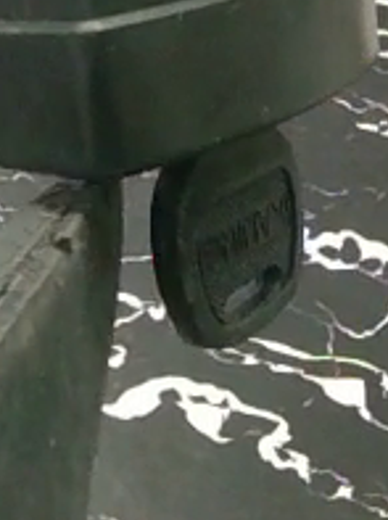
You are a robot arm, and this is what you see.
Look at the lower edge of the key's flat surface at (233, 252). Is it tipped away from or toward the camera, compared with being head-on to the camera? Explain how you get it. Normal (right, down, forward): (0.66, 0.35, -0.66)
Result: away
